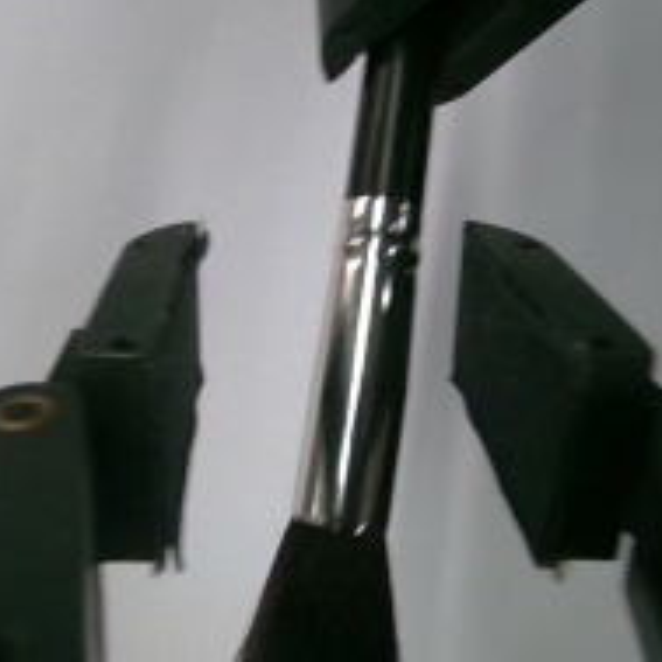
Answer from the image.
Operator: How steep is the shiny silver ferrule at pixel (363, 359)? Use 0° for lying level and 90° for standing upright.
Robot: 3 degrees
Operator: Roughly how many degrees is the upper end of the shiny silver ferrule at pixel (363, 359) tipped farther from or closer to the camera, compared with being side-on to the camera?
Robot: 1 degree farther from the camera
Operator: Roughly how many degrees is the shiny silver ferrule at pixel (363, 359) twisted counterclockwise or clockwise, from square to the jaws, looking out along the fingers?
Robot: 10 degrees clockwise
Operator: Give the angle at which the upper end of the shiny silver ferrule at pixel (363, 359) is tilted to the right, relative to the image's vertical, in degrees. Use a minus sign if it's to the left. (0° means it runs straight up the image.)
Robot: 8
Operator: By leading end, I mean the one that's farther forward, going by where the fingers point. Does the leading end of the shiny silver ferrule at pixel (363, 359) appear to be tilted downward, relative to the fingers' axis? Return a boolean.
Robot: false
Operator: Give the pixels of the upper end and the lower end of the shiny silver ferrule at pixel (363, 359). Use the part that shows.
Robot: (387, 198) and (338, 529)
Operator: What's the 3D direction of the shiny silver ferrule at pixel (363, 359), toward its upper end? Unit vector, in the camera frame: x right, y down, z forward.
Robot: [0.16, -0.99, 0.04]
